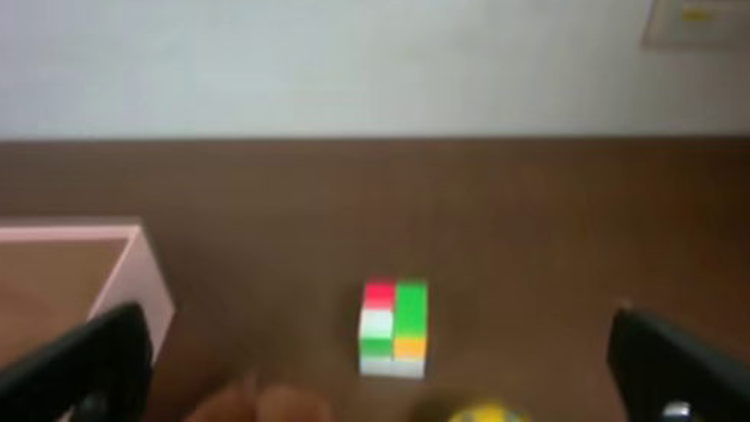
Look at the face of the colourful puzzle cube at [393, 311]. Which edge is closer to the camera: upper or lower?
lower

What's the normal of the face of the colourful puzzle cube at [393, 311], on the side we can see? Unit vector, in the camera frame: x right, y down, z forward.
(-0.01, -0.73, -0.68)

